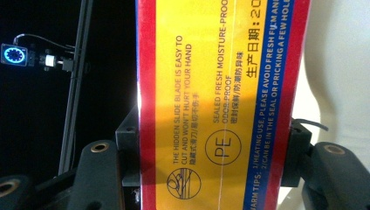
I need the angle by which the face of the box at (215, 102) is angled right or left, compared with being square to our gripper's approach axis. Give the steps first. Normal (right, down, forward): x=-0.01, y=0.24, z=-0.97
Fingers: x=-0.01, y=-0.31, z=0.95
Result: 1 deg left
